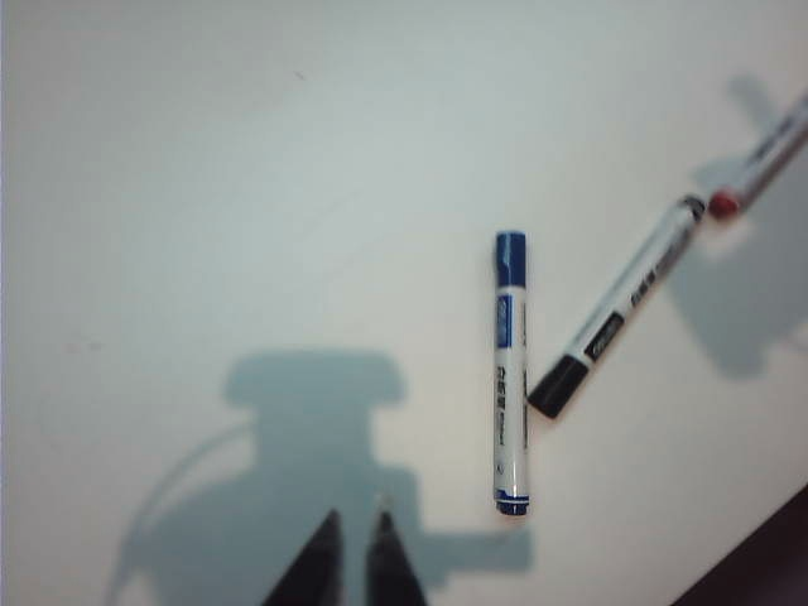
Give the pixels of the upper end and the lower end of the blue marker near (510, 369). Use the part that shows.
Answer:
(511, 232) and (510, 514)
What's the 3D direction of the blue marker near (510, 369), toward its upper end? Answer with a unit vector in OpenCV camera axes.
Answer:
x=0.05, y=-0.97, z=0.24
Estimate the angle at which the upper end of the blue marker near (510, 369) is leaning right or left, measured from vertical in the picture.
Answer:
0 degrees
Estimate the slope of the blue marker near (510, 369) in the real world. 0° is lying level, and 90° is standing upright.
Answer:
1 degree
